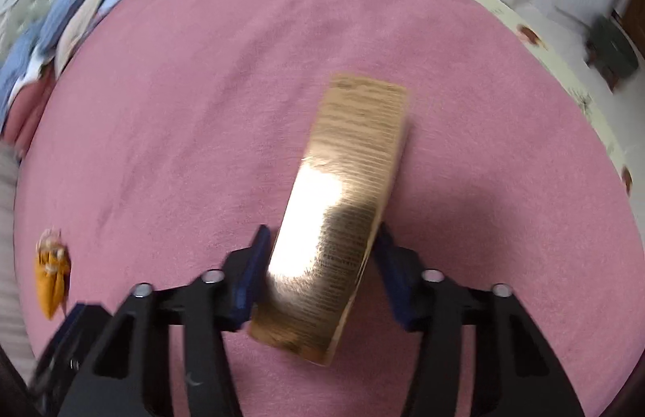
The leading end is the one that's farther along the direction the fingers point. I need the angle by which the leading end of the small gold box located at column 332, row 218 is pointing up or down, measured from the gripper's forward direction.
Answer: 63 degrees up
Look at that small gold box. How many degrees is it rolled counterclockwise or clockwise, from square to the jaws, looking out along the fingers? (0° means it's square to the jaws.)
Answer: 17 degrees clockwise
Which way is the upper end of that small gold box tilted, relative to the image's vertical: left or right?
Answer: right
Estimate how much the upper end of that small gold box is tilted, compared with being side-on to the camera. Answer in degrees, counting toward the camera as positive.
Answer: -2
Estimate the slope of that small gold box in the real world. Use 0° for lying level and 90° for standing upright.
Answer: 1 degree
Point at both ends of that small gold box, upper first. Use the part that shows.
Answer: column 369, row 77 and column 290, row 356
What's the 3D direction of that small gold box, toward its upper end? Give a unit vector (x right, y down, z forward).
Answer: x=0.27, y=-0.96, z=0.05
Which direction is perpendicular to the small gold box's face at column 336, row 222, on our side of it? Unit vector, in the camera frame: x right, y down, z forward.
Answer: x=-0.23, y=-0.12, z=-0.97
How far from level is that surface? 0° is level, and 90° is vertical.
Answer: 1 degree
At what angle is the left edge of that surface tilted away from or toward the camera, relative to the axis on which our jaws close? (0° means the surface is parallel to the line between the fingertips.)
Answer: 14 degrees away
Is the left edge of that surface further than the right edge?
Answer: yes
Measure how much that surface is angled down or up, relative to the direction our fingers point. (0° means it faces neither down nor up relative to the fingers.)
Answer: 31 degrees up
